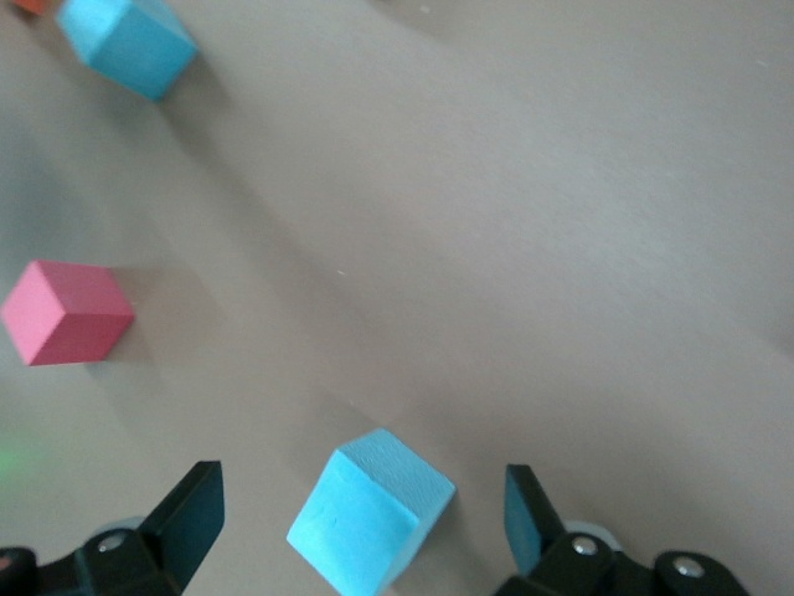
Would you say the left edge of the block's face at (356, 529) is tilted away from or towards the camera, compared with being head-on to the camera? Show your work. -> Normal (right, down, forward): [-0.40, -0.09, -0.91]
Result: Away.
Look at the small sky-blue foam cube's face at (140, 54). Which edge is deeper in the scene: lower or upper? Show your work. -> Normal (right, down, forward): [0.55, 0.75, -0.35]
Result: Lower.
